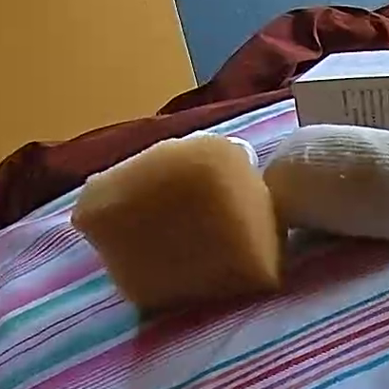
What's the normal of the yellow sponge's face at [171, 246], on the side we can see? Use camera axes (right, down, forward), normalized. (-0.12, 0.68, -0.72)
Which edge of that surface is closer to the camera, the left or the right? Right.
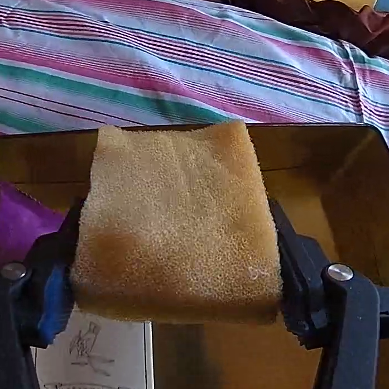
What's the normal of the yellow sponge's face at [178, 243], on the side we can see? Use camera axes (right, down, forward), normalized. (0.03, -0.52, -0.85)
